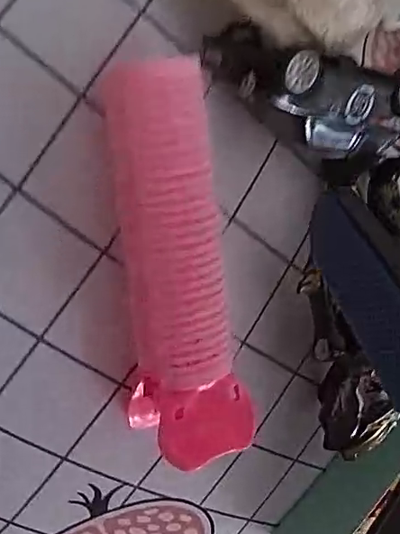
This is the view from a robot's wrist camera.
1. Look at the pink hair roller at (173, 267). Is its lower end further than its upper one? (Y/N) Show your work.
Ends: lower (193, 470); upper (146, 61)
Axis, upper to lower (right, down, forward): [0.12, 0.95, 0.28]
Result: Y
